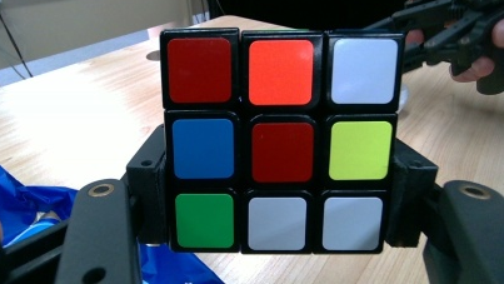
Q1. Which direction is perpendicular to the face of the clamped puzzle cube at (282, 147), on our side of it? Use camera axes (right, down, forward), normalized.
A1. [0.01, 0.22, -0.97]

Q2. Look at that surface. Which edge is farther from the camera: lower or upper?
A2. lower

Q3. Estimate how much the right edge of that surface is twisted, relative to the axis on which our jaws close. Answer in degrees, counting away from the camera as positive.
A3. -2

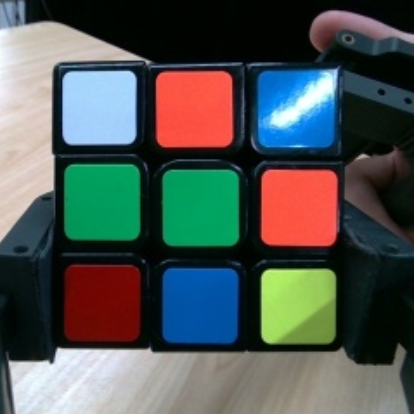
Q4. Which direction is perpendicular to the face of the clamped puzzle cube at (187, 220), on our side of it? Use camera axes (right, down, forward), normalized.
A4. [0.11, 0.01, -0.99]

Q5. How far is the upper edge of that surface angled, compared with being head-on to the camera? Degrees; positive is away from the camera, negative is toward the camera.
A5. -2

